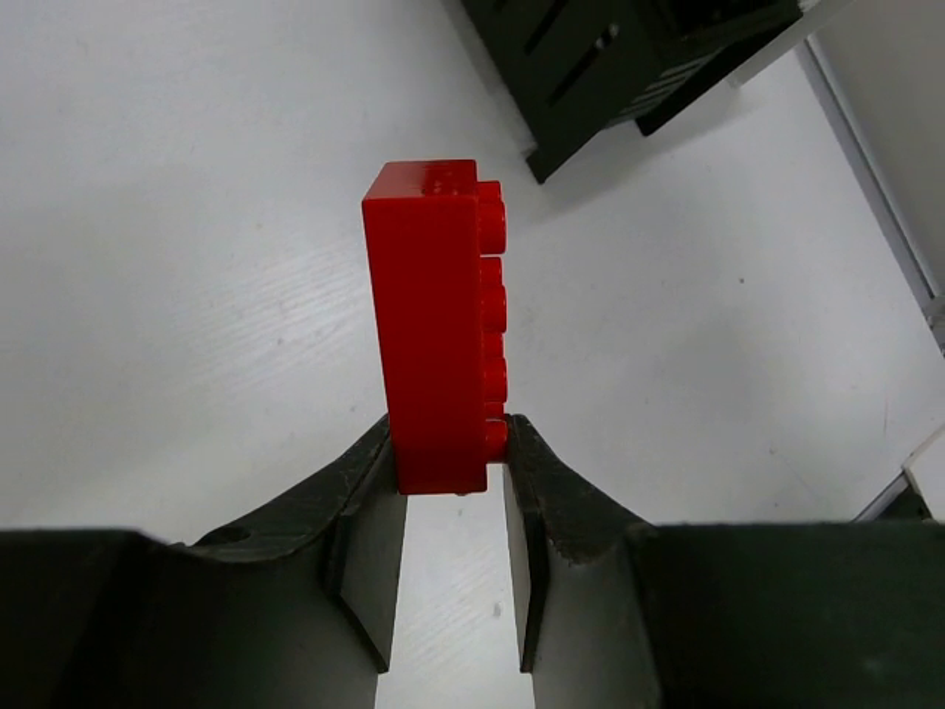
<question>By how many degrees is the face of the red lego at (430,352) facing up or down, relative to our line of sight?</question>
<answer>Down by 26°.</answer>
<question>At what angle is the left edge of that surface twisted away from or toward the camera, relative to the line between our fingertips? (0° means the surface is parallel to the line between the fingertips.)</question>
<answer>Away from the camera by 3°.</answer>
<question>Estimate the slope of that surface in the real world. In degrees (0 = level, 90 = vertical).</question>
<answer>42°.</answer>
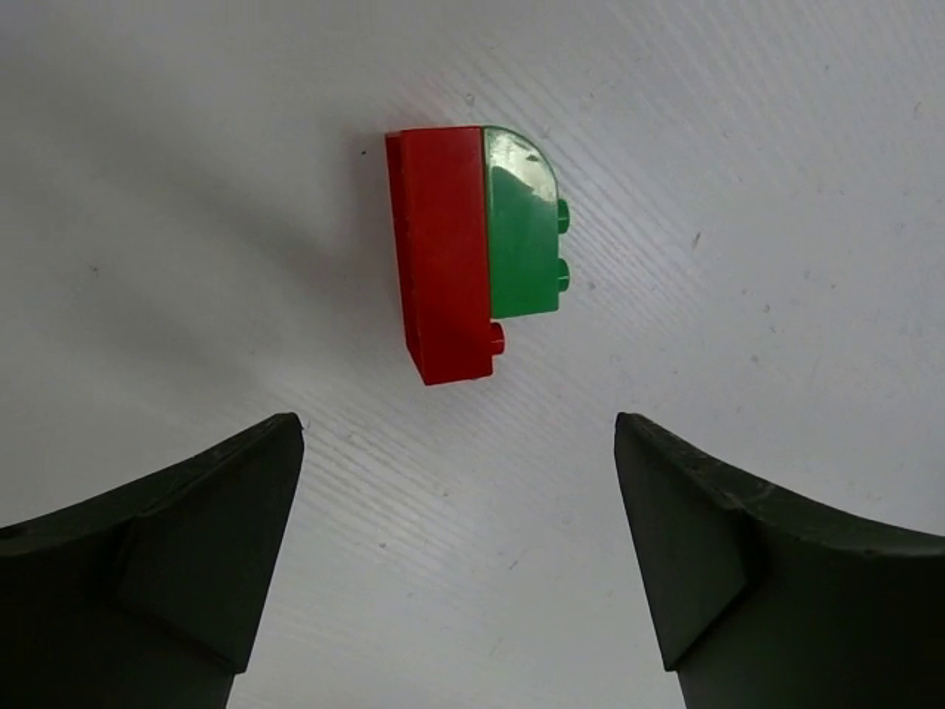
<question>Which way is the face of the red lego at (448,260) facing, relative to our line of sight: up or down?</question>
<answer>Down.</answer>
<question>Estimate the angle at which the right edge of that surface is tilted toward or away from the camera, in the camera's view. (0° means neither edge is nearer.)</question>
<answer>Away from the camera by 12°.</answer>
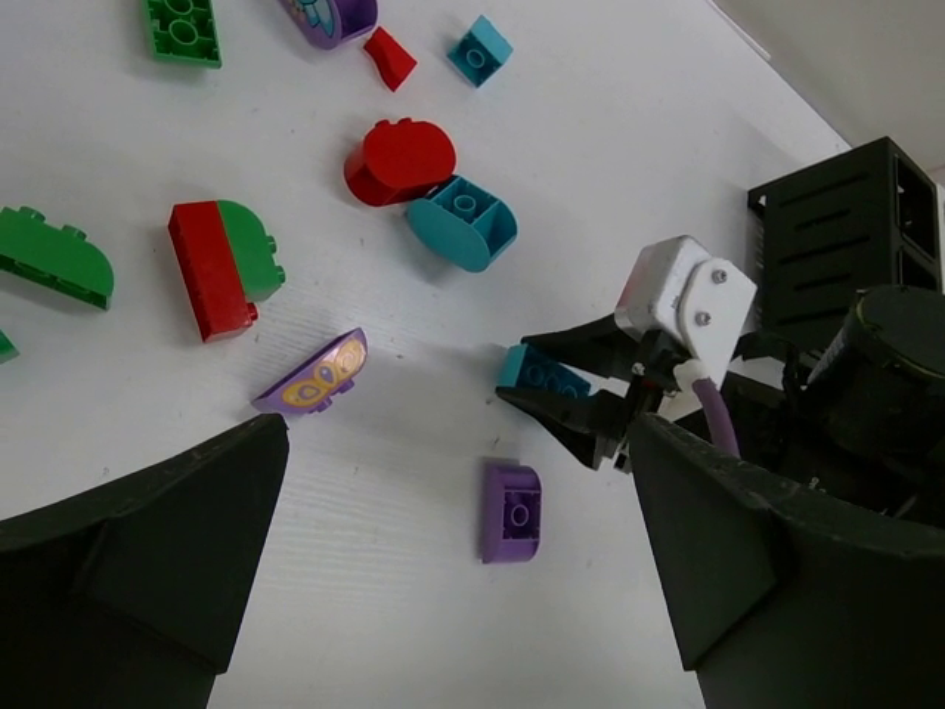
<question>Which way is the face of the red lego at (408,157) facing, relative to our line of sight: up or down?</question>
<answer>Up.</answer>
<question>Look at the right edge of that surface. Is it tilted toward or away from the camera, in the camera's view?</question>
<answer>Away from the camera.</answer>
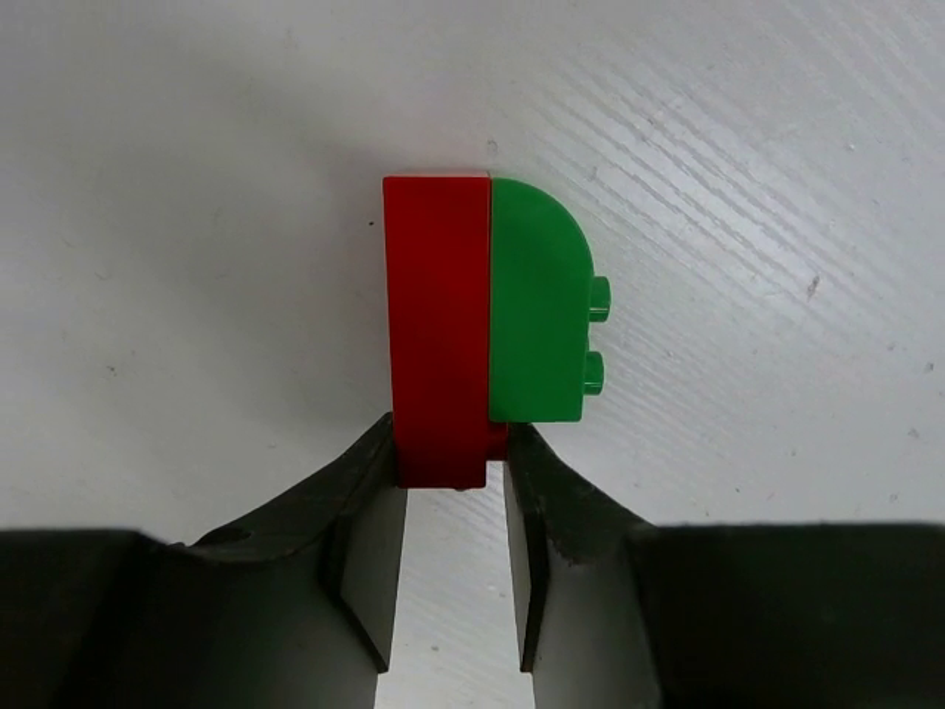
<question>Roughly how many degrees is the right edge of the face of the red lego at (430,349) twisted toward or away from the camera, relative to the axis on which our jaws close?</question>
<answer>0°.</answer>
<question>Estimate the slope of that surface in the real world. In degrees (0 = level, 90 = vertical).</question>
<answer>3°.</answer>
